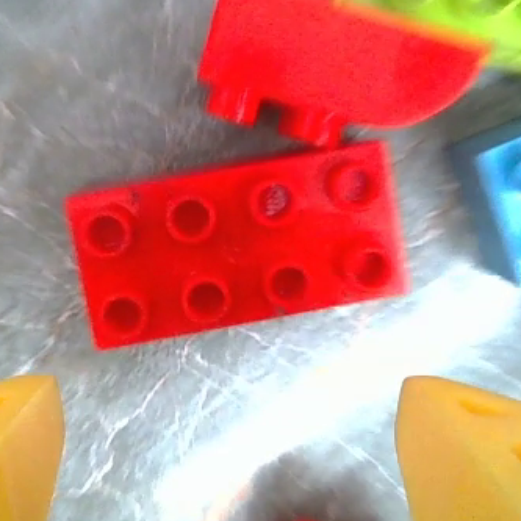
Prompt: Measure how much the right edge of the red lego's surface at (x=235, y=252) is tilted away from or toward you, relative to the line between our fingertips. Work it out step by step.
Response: Normal (right, down, forward): [0.07, 0.24, -0.97]
Line between the fingertips: [1.00, -0.02, 0.04]
Result: away by 2°

